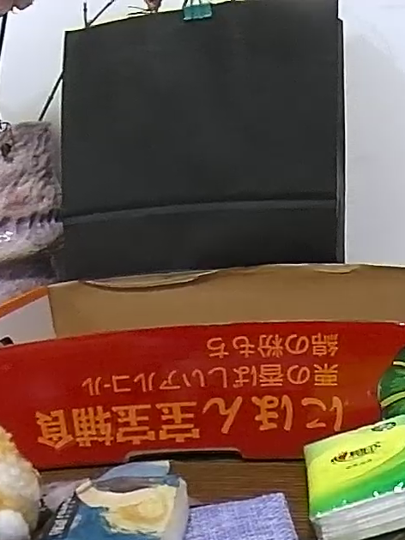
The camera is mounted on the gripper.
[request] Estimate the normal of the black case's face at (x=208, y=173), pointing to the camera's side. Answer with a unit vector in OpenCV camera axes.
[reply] x=-0.28, y=0.12, z=-0.95
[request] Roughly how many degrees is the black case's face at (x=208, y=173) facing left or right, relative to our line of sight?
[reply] 16° left
